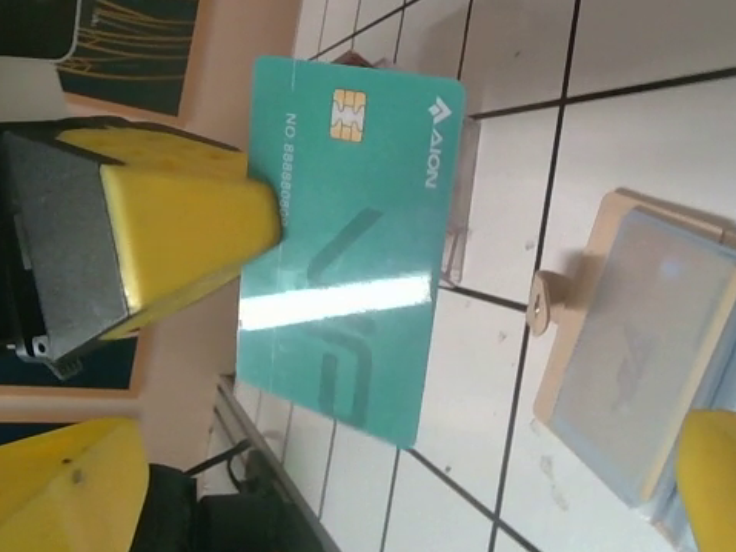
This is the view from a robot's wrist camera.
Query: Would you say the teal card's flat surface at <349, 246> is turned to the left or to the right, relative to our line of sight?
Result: Left.
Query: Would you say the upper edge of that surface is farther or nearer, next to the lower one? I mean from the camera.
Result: Nearer.
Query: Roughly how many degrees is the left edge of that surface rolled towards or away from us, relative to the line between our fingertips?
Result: Away by 26°.
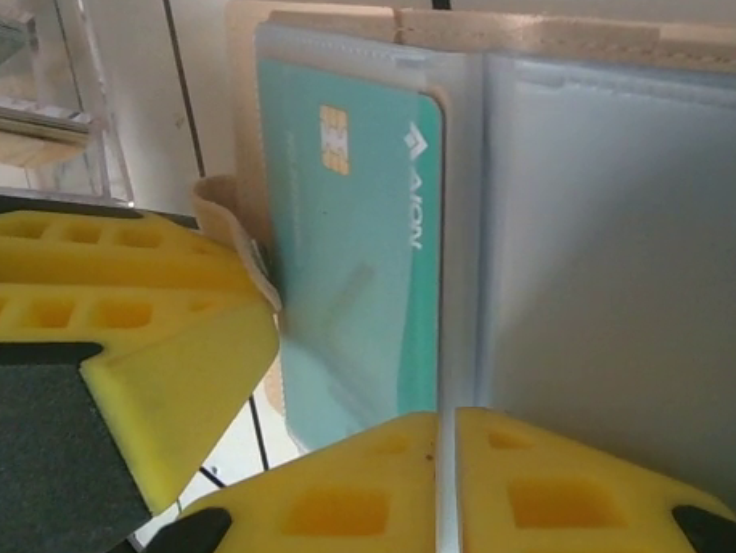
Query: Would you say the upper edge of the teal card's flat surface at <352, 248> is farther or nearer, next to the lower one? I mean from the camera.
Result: Nearer.
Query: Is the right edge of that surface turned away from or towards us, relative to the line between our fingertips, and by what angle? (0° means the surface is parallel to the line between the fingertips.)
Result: Towards by 50°.
